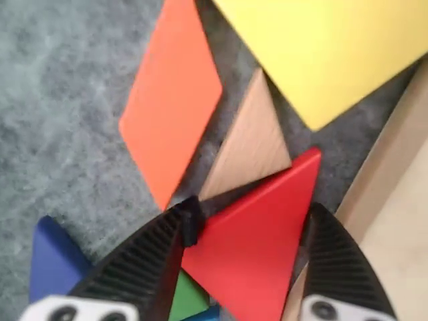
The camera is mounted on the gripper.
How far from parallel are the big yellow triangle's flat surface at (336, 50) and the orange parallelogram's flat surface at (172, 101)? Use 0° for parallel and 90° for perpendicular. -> 2°
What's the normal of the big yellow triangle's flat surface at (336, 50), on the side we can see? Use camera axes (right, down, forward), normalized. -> x=-0.01, y=0.36, z=-0.93
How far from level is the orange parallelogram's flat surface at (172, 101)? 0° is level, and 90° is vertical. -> 2°
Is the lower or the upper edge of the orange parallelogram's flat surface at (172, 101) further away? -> lower
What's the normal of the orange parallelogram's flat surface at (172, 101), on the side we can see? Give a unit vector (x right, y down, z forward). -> x=0.02, y=0.37, z=-0.93
